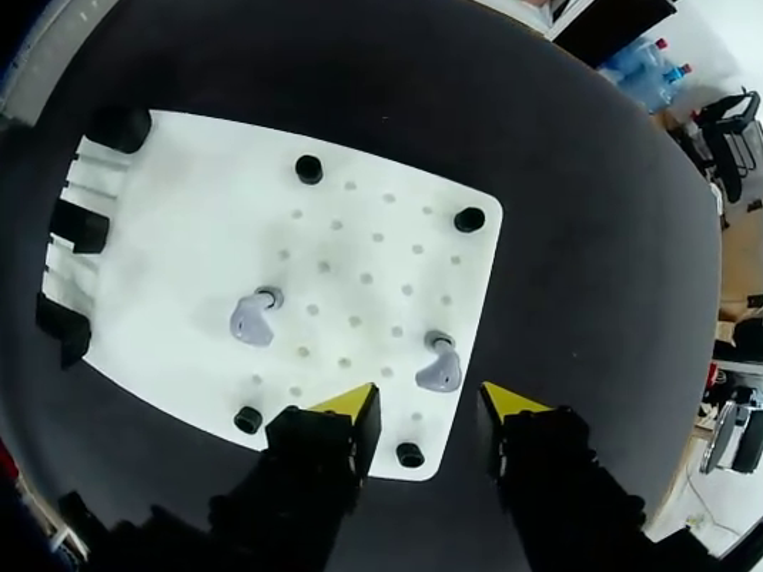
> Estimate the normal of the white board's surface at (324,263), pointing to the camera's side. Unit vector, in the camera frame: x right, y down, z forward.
(0.12, -0.01, -0.99)
